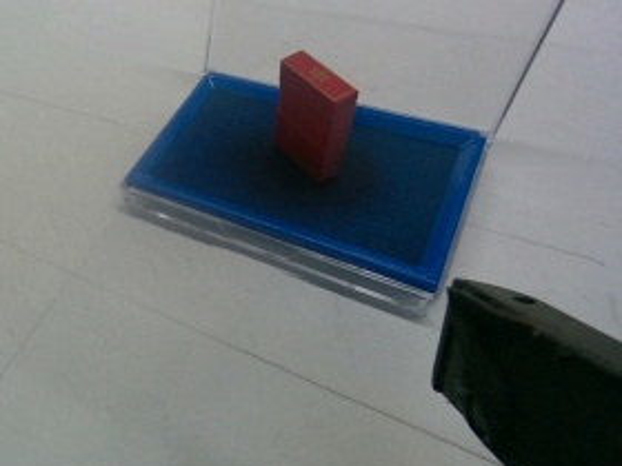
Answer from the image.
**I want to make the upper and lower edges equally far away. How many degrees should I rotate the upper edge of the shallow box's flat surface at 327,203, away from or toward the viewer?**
Turn it 40 degrees toward the viewer

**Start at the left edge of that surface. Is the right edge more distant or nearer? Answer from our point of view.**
More distant

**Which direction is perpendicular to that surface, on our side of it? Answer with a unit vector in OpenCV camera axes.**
(0.12, -0.59, -0.80)

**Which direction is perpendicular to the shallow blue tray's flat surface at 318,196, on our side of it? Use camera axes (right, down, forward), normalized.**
(0.12, -0.60, -0.79)

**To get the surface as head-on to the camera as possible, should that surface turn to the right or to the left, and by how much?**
Turn it 10 degrees to the left

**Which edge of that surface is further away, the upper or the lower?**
The upper edge

